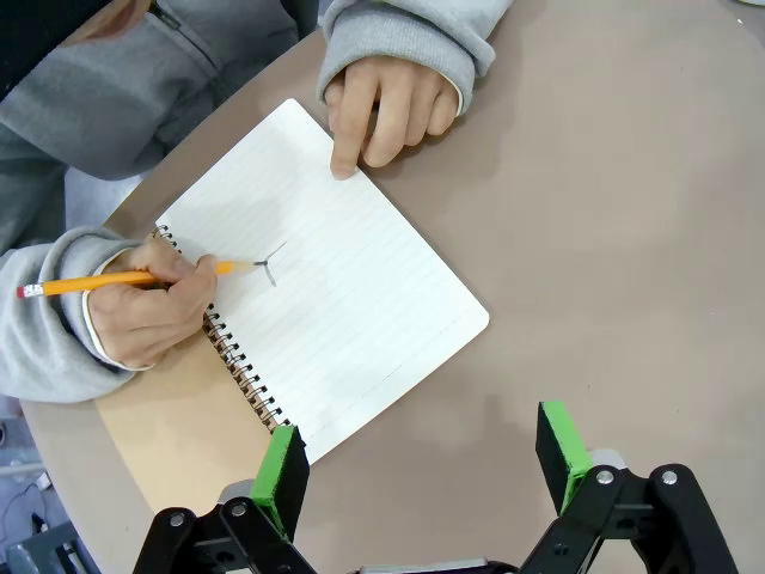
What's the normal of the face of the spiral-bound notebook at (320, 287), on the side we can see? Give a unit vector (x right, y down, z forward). (-0.20, -0.17, -0.97)
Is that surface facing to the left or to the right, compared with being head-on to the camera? Left
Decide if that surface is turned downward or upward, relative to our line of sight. Up
